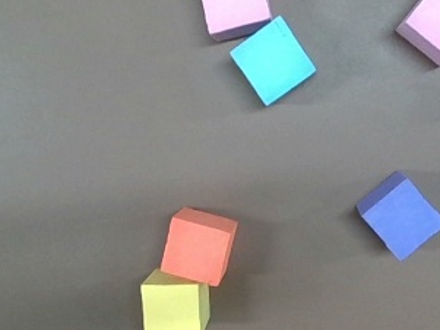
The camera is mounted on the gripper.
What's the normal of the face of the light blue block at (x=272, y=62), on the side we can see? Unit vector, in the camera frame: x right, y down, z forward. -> [-0.18, 0.15, -0.97]
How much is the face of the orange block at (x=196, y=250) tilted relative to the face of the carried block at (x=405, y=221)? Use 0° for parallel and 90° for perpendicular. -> 2°.
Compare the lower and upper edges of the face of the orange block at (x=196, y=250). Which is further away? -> The lower edge.
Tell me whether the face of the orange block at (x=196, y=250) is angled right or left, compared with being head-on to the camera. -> Left.
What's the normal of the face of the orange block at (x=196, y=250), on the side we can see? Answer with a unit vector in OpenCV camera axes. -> [-0.16, 0.12, -0.98]
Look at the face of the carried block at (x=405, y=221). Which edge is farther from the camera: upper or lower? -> The lower edge.
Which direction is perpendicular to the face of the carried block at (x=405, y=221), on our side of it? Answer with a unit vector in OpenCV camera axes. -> [-0.18, 0.08, -0.98]
